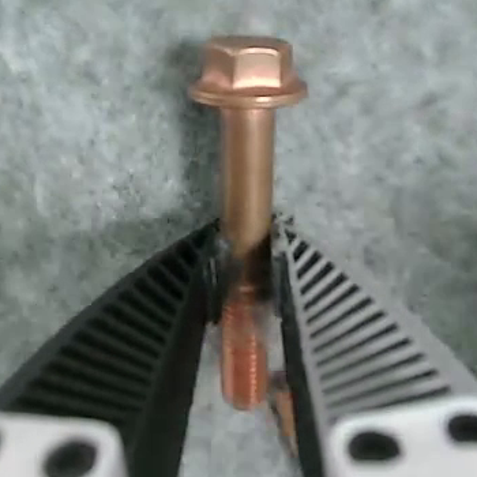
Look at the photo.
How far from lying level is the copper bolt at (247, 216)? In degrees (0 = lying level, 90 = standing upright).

6 degrees

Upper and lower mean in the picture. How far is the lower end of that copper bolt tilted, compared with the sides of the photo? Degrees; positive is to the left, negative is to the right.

0

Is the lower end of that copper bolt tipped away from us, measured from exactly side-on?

yes

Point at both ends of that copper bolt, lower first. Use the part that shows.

(245, 408) and (248, 37)

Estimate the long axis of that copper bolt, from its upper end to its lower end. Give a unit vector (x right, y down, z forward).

x=0.00, y=0.85, z=0.52

